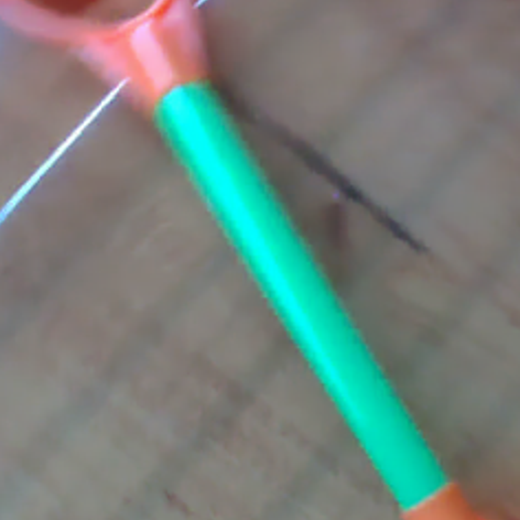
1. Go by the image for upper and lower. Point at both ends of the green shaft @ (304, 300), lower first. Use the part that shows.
(427, 497) and (173, 90)
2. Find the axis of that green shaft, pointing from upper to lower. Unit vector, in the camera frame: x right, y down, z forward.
(0.50, 0.84, -0.21)
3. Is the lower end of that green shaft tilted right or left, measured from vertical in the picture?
right
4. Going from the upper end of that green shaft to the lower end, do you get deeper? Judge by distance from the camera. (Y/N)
N
